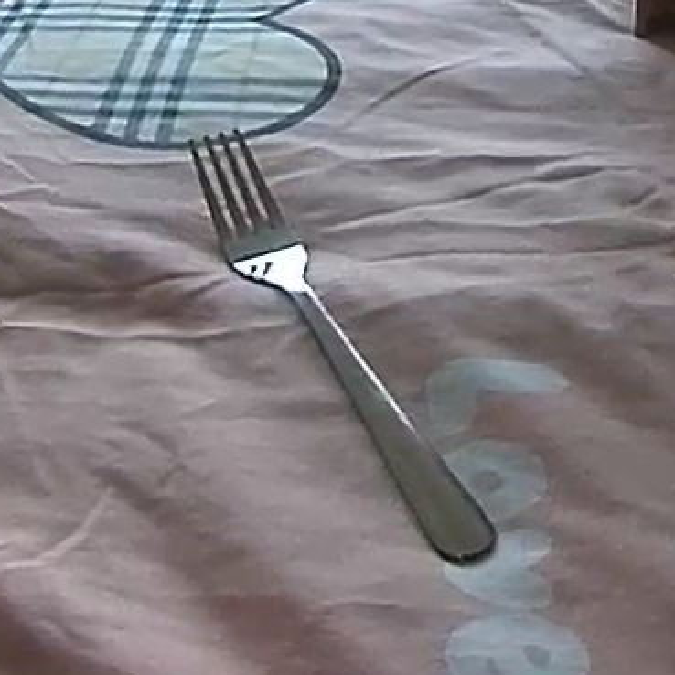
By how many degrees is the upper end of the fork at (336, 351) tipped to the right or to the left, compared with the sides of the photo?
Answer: To the left by 34 deg.
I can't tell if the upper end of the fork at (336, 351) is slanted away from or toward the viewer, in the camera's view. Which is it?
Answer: Away from the viewer.
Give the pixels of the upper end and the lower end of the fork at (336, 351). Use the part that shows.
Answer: (198, 139) and (481, 558)
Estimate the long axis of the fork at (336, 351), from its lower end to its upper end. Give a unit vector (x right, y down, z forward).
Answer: x=-0.41, y=-0.62, z=0.67
